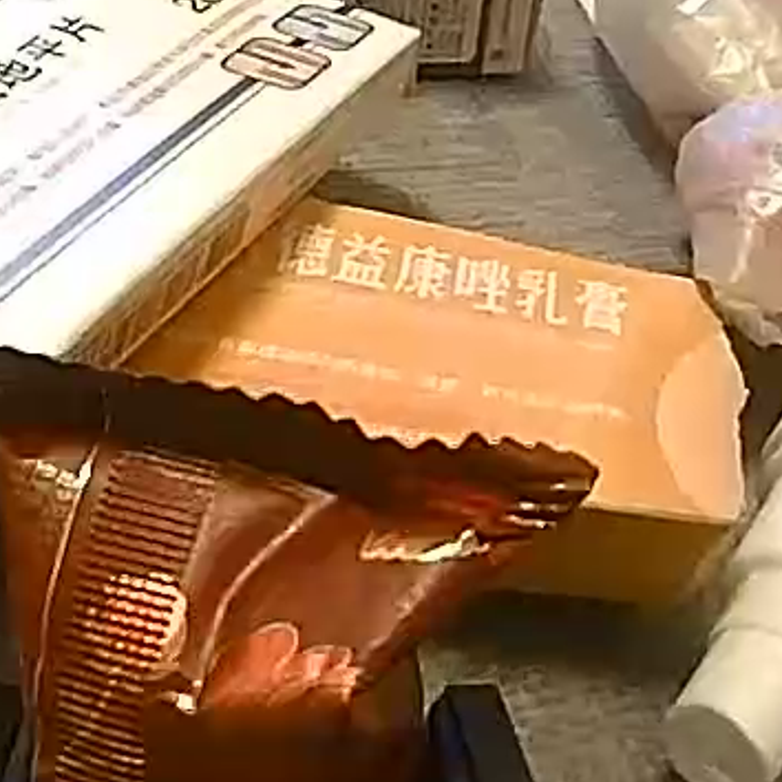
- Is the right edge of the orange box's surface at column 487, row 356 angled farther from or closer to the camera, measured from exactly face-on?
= Farther from the camera.
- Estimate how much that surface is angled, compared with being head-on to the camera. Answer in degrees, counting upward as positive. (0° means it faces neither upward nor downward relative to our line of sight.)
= 47
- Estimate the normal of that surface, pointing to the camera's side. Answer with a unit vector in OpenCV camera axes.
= (0.12, -0.70, -0.70)
